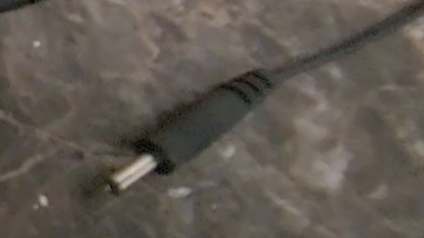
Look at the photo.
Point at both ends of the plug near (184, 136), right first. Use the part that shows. (269, 74) and (110, 190)
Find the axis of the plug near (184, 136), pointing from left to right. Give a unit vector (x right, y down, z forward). (0.62, -0.56, 0.55)
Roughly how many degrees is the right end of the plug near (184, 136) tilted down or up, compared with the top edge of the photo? 36 degrees up.
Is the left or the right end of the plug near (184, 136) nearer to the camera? Left.
